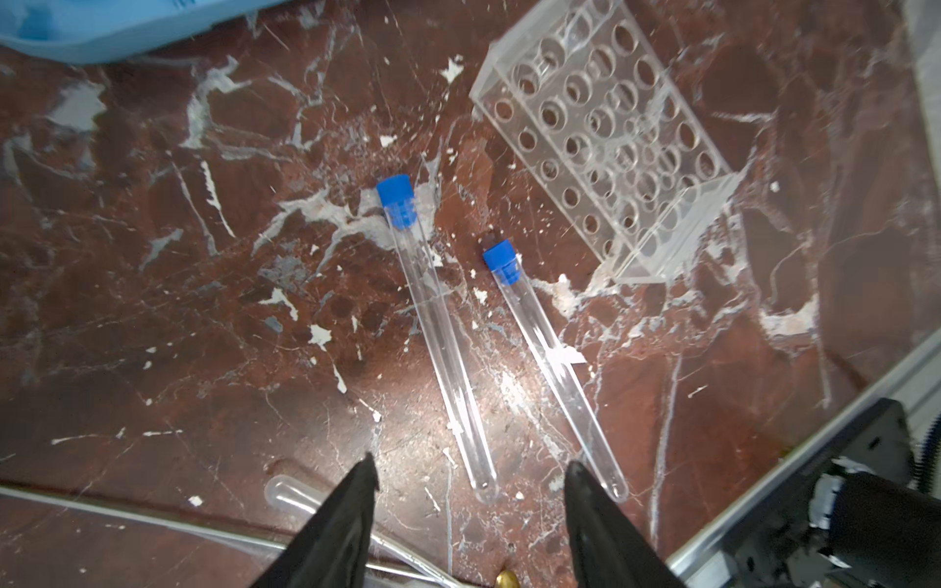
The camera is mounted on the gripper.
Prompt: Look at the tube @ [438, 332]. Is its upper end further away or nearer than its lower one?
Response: Nearer

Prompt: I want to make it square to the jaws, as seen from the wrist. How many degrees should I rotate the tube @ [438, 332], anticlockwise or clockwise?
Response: Turn it clockwise by 18°

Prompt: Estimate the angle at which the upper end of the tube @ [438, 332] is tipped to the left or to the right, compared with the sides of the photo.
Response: To the left by 17°

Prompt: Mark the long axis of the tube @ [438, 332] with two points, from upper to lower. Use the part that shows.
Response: [390, 177] and [490, 499]

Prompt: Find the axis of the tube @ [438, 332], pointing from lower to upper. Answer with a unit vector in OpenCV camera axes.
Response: x=-0.30, y=-0.95, z=-0.13

